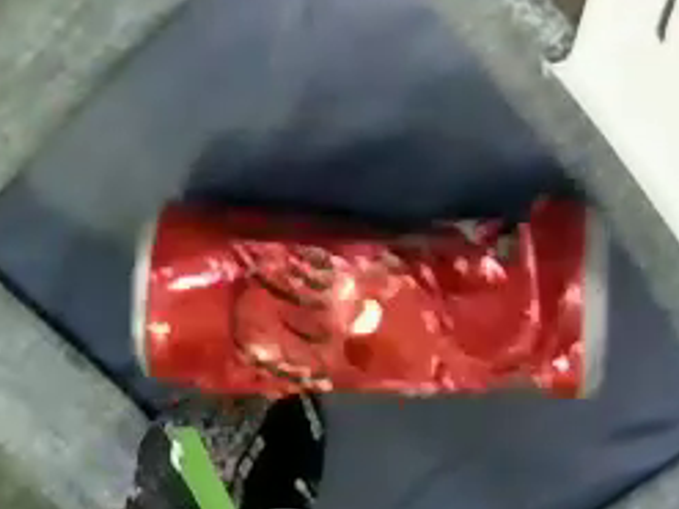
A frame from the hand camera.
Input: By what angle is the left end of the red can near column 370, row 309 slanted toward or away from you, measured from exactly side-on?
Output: 3 deg toward
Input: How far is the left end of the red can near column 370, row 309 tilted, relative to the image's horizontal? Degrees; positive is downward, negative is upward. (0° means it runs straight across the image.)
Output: 0
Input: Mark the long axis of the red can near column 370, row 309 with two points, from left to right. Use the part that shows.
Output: column 133, row 310 and column 605, row 306
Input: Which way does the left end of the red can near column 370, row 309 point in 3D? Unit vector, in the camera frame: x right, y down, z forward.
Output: [-1.00, 0.01, -0.03]
